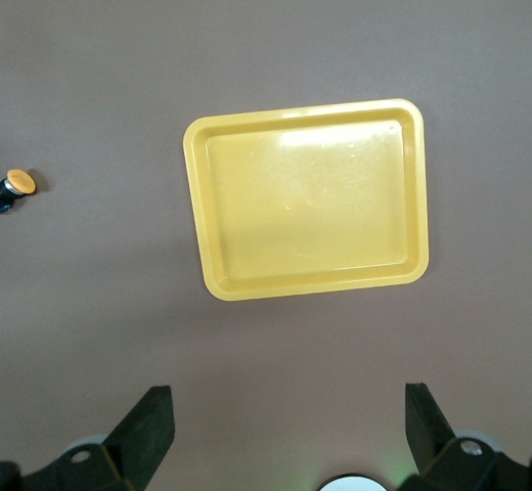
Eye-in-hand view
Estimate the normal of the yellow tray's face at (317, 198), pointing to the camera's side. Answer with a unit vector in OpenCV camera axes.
x=-0.10, y=0.20, z=-0.97

